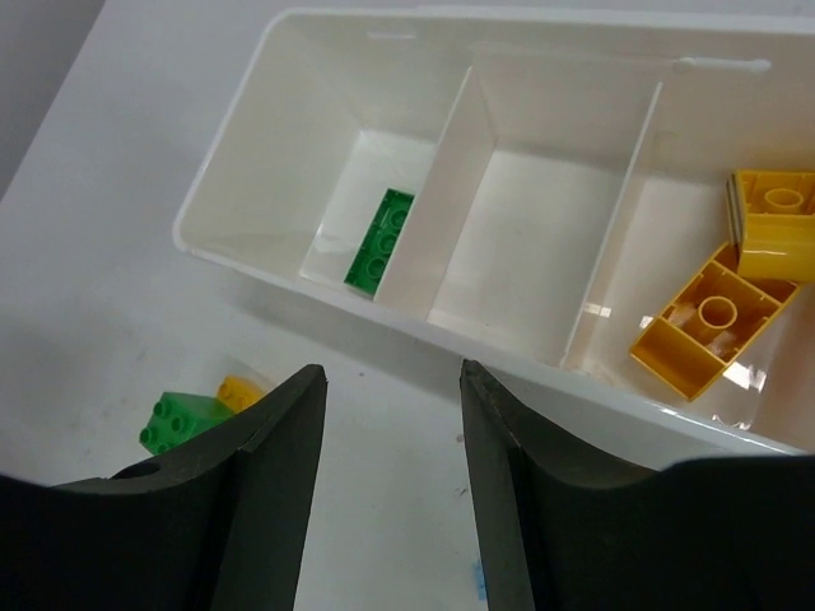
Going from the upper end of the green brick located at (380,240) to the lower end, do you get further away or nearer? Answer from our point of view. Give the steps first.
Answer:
Ends: lower (359,290); upper (401,190)
Axis, upper to lower (right, down, forward): x=-0.38, y=0.92, z=-0.09
Result: Nearer
